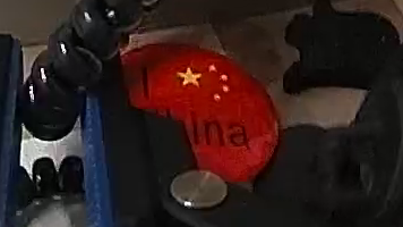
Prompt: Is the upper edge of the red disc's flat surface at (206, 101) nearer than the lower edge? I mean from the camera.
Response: No.

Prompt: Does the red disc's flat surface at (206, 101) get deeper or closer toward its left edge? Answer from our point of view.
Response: Closer.

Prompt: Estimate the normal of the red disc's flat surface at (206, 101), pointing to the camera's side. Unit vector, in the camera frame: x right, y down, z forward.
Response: x=0.27, y=-0.47, z=-0.84

